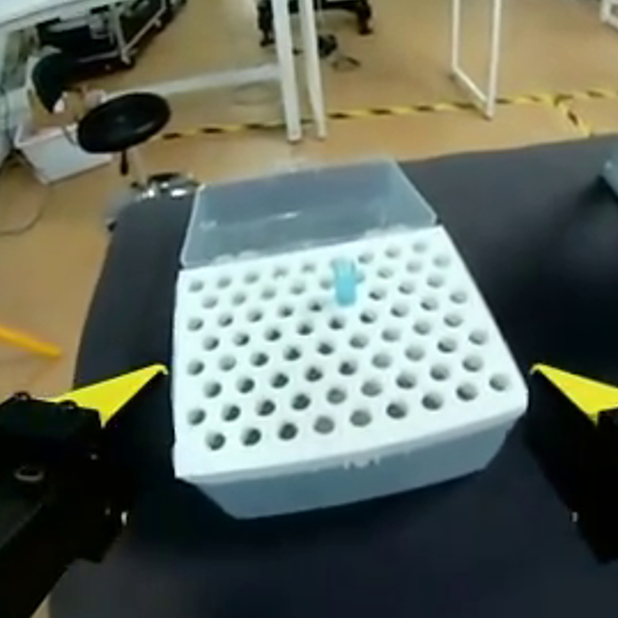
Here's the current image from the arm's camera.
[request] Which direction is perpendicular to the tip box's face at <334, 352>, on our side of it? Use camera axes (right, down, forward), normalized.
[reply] [-0.08, -0.64, -0.77]
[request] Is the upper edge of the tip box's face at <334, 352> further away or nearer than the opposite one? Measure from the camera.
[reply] further away
